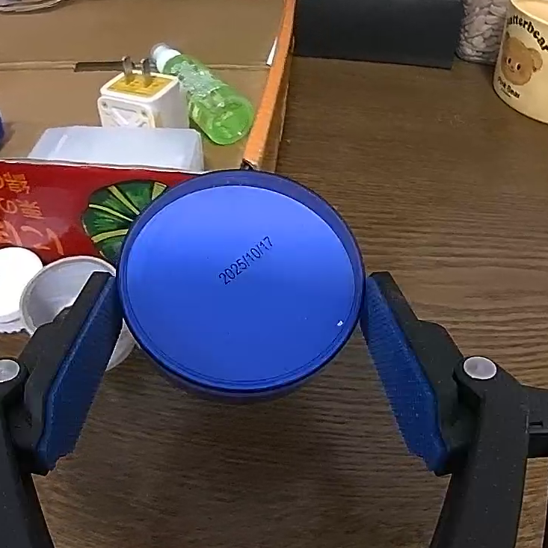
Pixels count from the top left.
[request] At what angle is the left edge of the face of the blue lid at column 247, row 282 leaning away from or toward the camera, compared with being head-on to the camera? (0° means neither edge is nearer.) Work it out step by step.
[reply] Normal (right, down, forward): x=0.09, y=-0.41, z=-0.91
Result: 3 degrees toward
